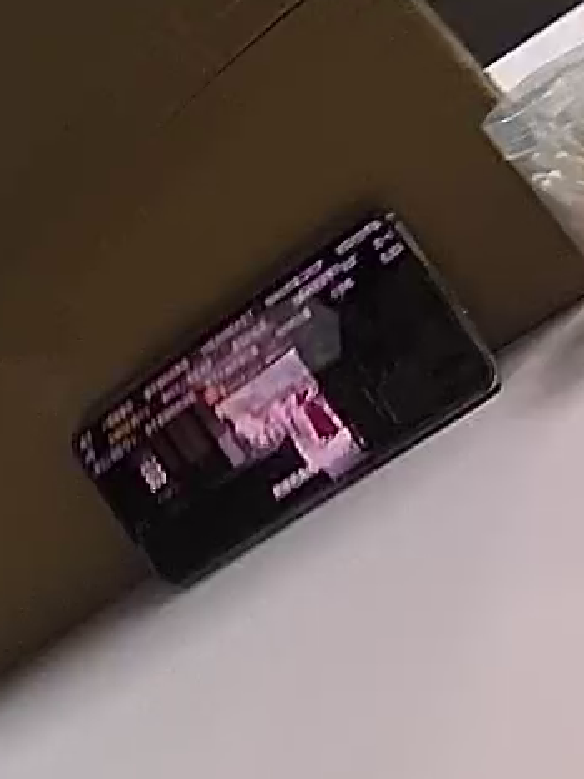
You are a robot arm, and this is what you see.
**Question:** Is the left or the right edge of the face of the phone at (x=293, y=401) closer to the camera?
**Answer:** The right edge

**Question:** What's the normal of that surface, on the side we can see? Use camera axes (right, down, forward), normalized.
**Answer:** x=-0.34, y=0.04, z=-0.94

